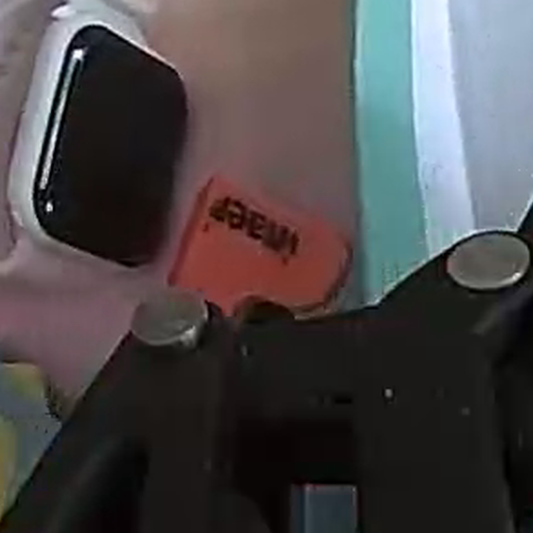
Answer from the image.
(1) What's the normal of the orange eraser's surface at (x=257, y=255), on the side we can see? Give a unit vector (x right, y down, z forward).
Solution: (-0.47, -0.05, -0.88)
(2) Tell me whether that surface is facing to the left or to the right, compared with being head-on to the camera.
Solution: to the left
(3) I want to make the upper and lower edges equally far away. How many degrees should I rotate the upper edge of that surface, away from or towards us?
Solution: turn it towards us by 4 deg
